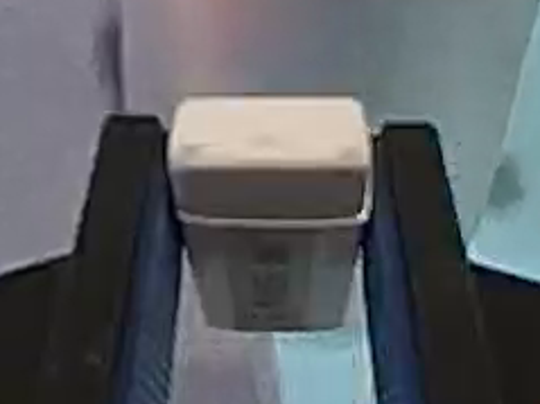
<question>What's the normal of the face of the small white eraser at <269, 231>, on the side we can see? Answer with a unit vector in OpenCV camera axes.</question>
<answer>x=0.00, y=0.81, z=-0.58</answer>
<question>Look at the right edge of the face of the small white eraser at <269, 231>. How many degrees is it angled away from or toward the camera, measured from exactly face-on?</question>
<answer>0 deg</answer>
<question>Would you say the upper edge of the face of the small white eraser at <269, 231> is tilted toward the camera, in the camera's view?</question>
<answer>yes</answer>
